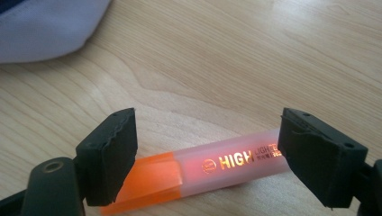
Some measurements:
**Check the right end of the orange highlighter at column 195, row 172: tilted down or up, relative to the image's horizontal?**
Up.

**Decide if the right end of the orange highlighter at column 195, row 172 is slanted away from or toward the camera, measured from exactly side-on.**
Away.

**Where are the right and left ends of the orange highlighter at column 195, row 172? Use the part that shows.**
column 286, row 147 and column 99, row 197

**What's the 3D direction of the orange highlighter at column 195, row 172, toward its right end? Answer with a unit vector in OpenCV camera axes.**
[0.96, -0.20, 0.17]

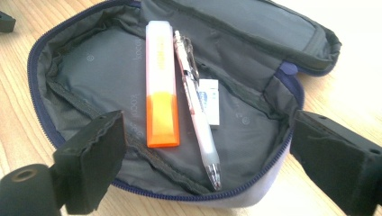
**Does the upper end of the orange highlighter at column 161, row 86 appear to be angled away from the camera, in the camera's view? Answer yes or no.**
Yes.

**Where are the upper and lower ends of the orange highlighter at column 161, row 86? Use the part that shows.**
column 159, row 21 and column 163, row 146

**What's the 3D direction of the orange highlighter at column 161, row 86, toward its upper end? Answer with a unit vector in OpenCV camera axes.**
[-0.08, -0.93, 0.36]

